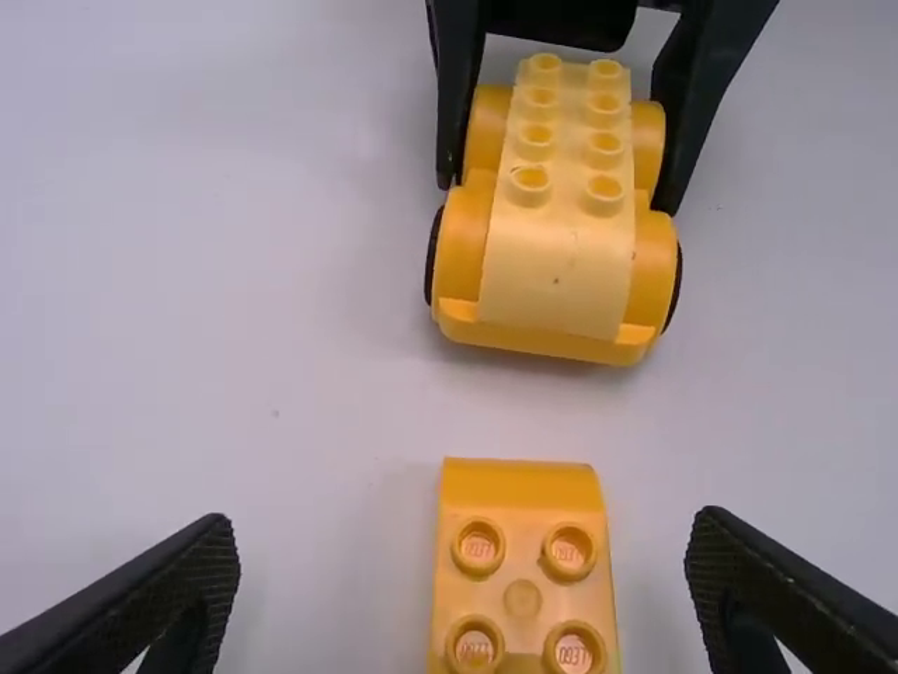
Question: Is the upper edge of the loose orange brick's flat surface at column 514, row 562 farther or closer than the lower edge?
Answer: farther

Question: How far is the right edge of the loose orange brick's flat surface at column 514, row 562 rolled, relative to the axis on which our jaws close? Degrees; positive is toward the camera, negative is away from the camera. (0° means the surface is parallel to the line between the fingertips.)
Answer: 0

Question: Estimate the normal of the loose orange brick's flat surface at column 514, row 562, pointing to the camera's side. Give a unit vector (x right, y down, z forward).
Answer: (-0.03, -0.54, -0.84)

